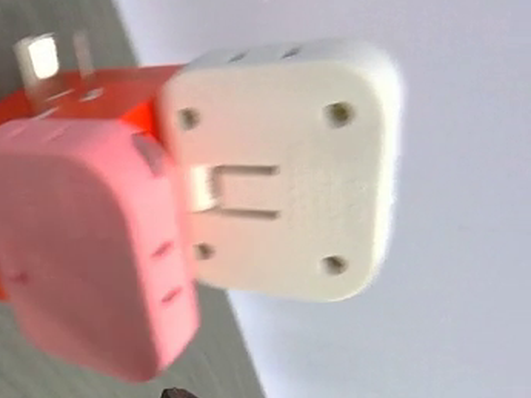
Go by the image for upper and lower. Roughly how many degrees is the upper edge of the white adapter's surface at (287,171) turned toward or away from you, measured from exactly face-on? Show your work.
Normal (right, down, forward): [-0.35, 0.46, -0.82]
Result: 27° toward.

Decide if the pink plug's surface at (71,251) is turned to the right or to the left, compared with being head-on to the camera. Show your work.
Normal (right, down, forward): [-0.40, 0.44, -0.80]
Result: Left.

